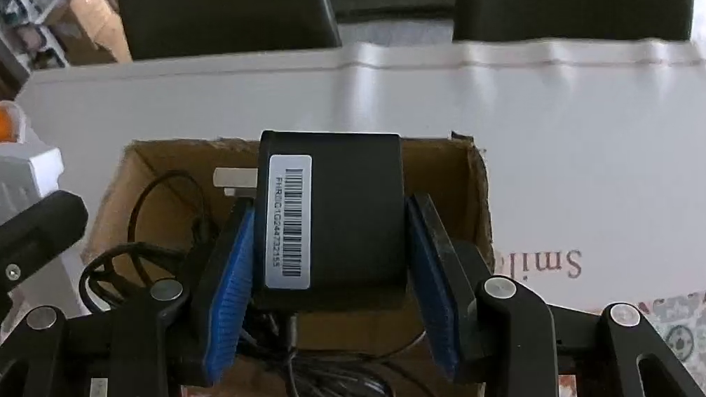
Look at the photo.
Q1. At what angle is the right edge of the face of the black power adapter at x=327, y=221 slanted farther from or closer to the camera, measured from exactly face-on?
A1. 0 degrees

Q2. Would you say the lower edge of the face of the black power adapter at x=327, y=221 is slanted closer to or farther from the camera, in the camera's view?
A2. Closer to the camera

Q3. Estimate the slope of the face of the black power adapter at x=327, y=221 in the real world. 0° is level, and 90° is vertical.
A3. 17 degrees

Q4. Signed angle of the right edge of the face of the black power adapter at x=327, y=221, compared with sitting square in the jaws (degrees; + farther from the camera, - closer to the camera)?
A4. 1

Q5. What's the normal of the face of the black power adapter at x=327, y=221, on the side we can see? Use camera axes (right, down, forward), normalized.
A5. [0.06, -0.33, -0.94]

